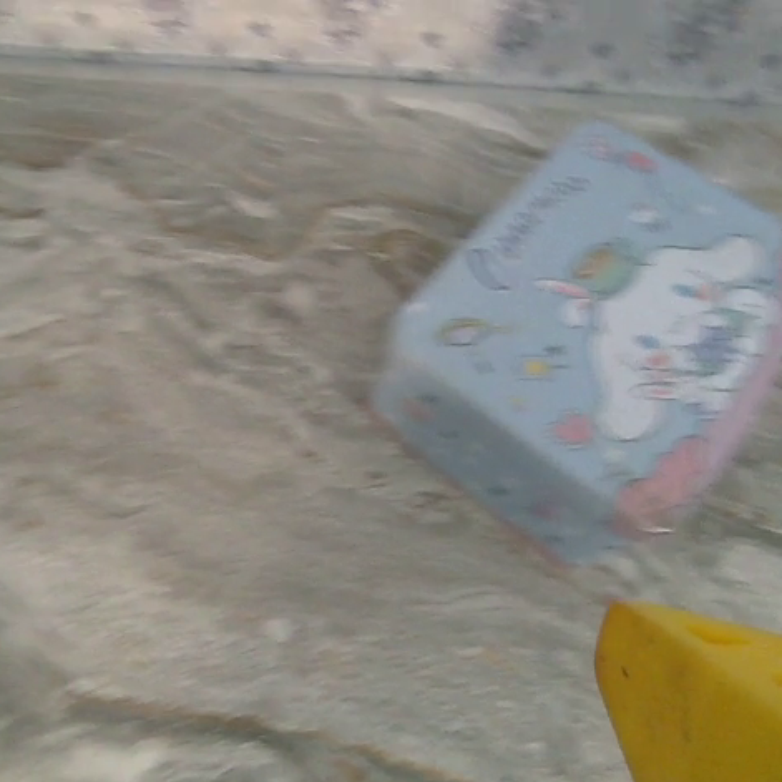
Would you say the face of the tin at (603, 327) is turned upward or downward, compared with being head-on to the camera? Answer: Upward.
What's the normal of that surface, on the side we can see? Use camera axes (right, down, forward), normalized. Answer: [0.20, -0.44, -0.87]
